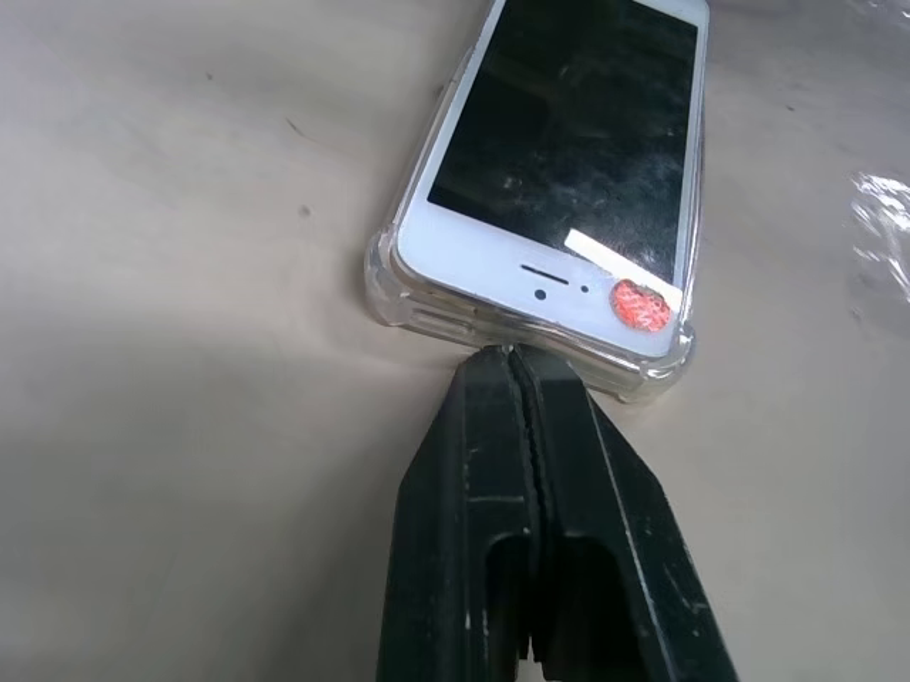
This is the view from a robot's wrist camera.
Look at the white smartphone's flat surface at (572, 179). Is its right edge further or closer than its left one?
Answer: Further
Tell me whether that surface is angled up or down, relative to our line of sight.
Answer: Up
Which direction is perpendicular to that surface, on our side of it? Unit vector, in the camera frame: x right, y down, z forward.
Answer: [0.23, -0.40, -0.89]
